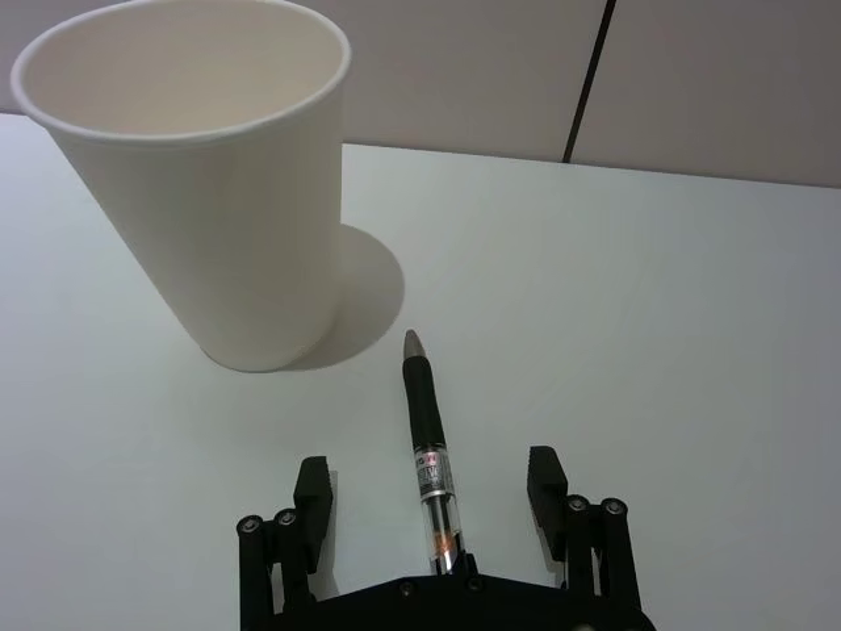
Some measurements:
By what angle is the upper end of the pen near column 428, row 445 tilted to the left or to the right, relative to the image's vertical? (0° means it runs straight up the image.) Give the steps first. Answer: Ends: upper column 409, row 330; lower column 450, row 573
Result: To the left by 10°.
